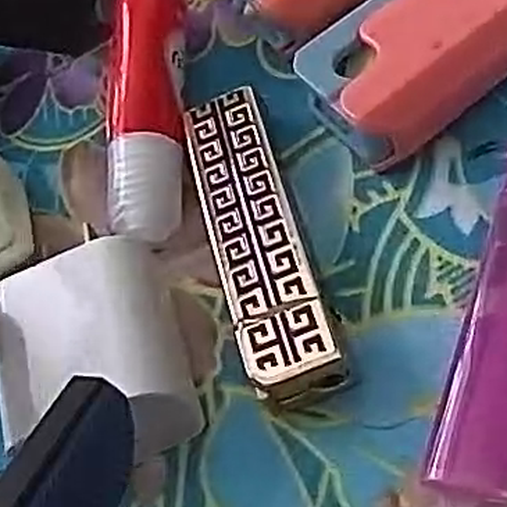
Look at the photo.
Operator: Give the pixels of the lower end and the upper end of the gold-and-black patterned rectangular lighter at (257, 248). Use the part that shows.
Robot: (307, 400) and (212, 94)
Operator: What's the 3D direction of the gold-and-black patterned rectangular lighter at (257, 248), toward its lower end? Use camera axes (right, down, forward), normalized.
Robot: x=0.24, y=0.80, z=-0.55
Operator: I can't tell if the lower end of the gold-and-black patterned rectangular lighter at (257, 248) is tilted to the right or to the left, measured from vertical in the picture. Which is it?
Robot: right
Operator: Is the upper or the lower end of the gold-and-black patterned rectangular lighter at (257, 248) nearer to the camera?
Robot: lower
